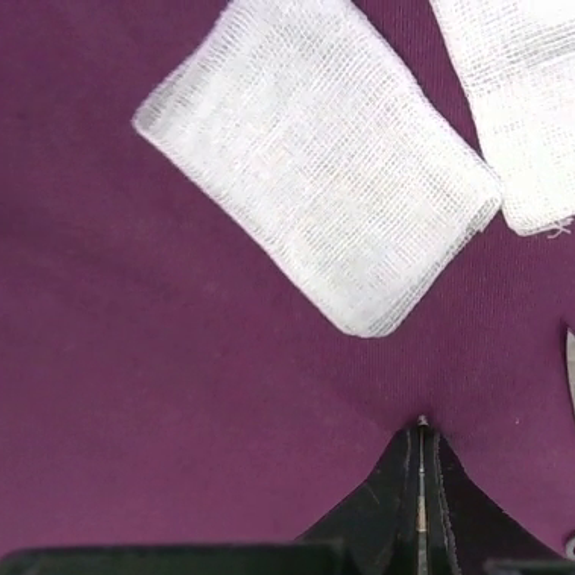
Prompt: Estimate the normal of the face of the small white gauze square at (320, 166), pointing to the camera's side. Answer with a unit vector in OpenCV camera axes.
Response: (-0.17, 0.56, -0.81)

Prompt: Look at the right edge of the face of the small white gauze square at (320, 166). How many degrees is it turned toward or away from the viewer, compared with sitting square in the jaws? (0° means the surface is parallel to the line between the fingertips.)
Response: 0 deg.

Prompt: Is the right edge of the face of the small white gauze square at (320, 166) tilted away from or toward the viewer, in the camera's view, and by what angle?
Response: 9 deg toward.

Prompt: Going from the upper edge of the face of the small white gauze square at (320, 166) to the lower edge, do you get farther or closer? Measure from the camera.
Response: Farther.

